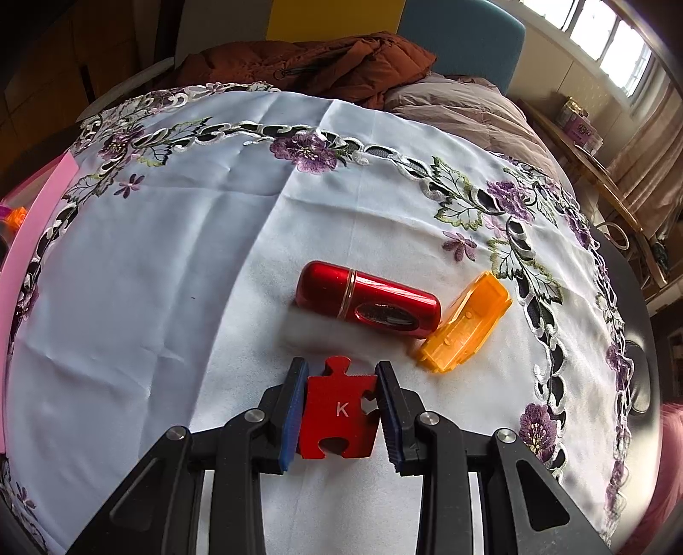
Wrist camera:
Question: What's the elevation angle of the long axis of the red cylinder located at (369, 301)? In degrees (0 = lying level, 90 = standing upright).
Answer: 1 degree

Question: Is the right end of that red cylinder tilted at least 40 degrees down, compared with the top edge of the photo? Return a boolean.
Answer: False

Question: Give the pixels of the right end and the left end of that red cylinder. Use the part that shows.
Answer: (439, 321) and (298, 280)

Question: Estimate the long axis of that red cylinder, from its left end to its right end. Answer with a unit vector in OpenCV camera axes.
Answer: x=0.96, y=0.28, z=0.05

